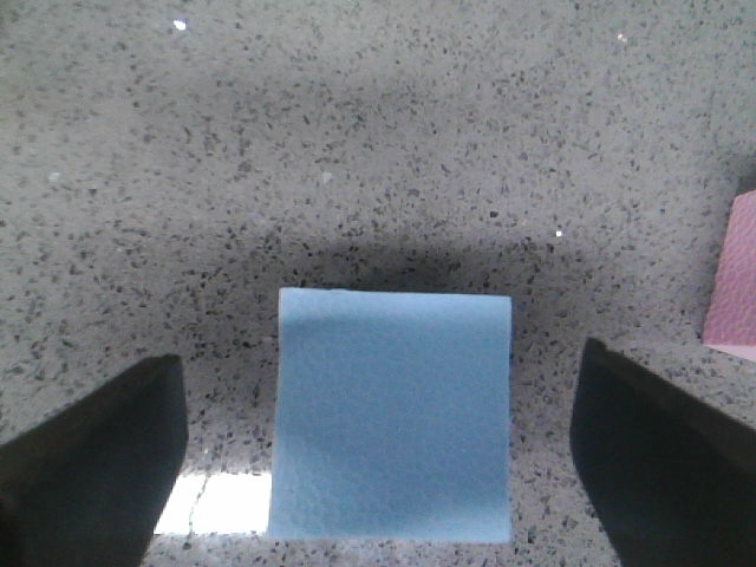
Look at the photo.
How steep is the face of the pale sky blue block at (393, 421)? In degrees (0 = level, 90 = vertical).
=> 1°.
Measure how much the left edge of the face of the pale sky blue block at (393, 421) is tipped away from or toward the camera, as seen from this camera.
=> 7° toward the camera.
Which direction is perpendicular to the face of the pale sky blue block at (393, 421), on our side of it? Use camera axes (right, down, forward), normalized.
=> x=0.10, y=-0.10, z=-0.99
